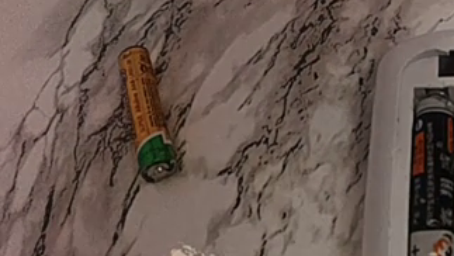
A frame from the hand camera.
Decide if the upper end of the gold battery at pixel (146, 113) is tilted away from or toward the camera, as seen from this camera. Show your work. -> Ends: upper (132, 46); lower (163, 179)
Axis, lower to upper (right, down, forward): (-0.29, -0.78, 0.56)
Result: away
